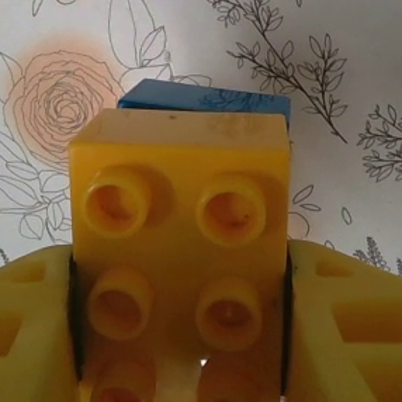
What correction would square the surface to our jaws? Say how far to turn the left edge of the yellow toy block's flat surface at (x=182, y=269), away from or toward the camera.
Turn it toward the camera by 6°.
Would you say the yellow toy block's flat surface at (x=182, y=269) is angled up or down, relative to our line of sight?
Down.
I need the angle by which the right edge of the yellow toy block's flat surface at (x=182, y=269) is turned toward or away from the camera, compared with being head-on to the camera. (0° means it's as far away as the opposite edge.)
Toward by 6°.
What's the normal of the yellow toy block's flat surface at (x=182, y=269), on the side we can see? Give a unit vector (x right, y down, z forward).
(-0.06, 0.36, -0.93)
